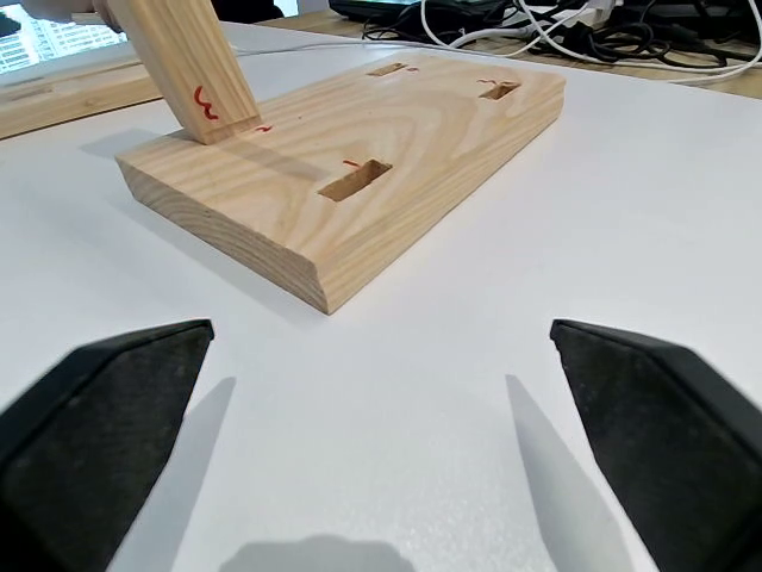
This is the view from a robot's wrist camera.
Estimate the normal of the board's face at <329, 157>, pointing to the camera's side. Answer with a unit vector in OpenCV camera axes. (-0.03, -0.72, -0.69)
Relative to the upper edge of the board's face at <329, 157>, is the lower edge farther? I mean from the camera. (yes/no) no
